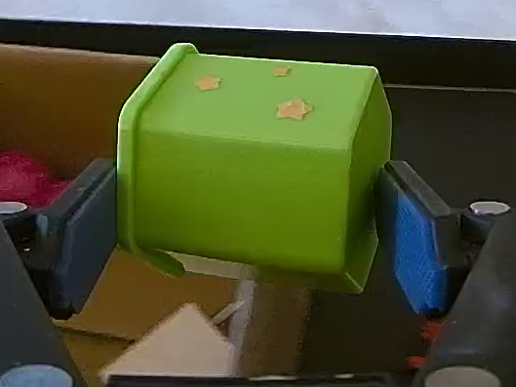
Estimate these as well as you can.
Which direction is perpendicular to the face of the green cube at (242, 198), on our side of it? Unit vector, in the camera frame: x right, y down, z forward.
[-0.23, 0.33, -0.92]
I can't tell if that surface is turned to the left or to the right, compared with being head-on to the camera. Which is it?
to the left
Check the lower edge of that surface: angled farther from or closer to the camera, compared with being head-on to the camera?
farther from the camera
